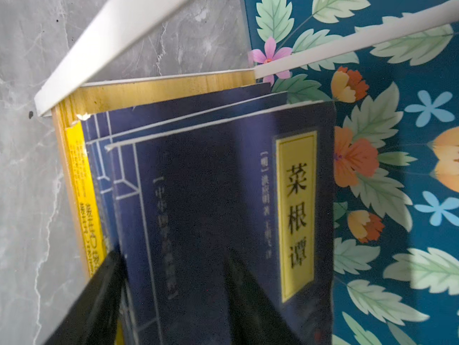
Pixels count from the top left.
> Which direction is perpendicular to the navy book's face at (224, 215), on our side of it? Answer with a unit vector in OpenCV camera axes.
x=0.66, y=0.23, z=-0.71
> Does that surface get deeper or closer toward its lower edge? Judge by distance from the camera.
Deeper.
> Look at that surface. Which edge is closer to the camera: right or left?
The left edge.
